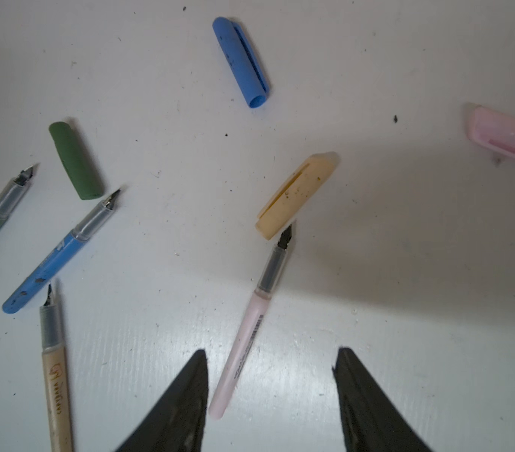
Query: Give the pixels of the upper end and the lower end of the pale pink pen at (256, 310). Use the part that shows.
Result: (290, 224) and (213, 418)
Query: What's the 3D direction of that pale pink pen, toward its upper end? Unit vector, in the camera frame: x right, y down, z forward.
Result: x=0.38, y=-0.92, z=-0.13
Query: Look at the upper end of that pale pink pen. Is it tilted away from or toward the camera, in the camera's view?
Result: Toward.
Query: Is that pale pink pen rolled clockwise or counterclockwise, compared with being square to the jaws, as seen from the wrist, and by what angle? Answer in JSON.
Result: {"direction": "clockwise", "degrees": 24}
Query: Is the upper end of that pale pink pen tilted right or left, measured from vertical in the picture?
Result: Right.
